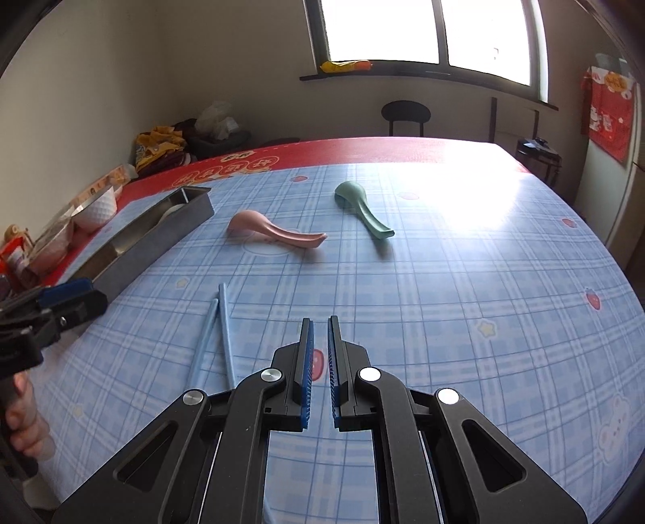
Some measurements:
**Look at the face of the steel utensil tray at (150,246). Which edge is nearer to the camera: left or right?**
Left

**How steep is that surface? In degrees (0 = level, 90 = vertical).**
83°

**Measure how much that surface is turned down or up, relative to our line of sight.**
20° down

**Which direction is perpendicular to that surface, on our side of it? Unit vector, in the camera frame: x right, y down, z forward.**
x=0.86, y=0.35, z=-0.38

